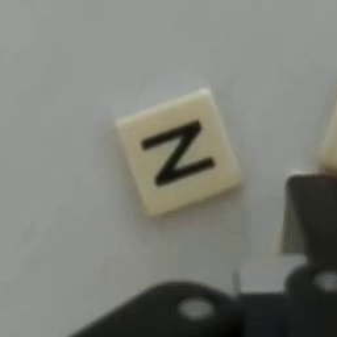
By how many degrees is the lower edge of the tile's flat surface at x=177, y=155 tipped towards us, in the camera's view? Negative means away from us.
-6
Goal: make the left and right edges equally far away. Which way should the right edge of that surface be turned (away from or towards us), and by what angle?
turn it 1° away from us
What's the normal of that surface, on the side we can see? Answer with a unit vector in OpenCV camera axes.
[-0.03, 0.11, -0.99]
